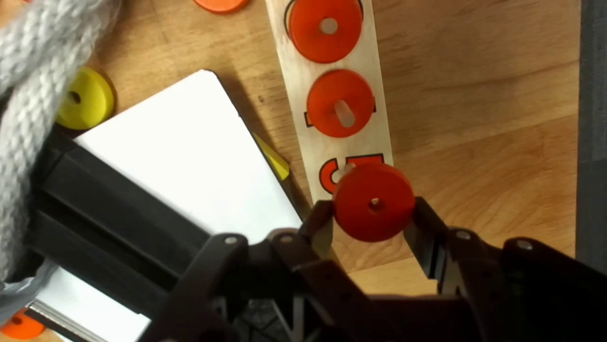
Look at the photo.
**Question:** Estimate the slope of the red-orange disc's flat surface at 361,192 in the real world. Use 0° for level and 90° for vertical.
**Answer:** 10 degrees

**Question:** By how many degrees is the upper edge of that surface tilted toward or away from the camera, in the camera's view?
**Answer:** 16 degrees toward

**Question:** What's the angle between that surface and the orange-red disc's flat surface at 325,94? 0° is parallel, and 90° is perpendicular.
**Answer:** 11 degrees

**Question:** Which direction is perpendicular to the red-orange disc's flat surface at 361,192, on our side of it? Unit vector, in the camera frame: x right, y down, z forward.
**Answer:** x=-0.03, y=0.21, z=-0.98

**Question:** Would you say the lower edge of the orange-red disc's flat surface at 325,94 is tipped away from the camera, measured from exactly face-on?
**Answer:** Yes

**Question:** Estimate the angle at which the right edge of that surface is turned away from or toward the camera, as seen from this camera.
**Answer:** 6 degrees away

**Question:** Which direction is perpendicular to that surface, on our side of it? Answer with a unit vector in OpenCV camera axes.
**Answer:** x=0.04, y=0.38, z=-0.92

